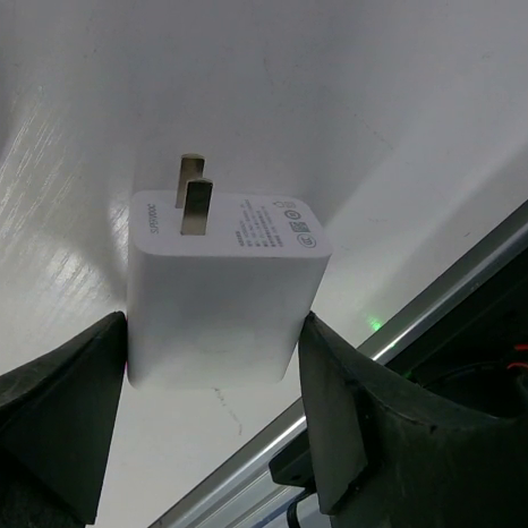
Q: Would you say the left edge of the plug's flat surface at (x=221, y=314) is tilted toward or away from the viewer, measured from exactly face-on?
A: Toward the viewer
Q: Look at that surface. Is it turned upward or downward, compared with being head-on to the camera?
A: Downward
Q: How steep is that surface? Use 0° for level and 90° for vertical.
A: 3°
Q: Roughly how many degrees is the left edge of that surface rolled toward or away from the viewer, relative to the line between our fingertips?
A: Toward the viewer by 10°
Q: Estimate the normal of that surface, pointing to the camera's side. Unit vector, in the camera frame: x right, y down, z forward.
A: x=0.22, y=0.60, z=-0.77
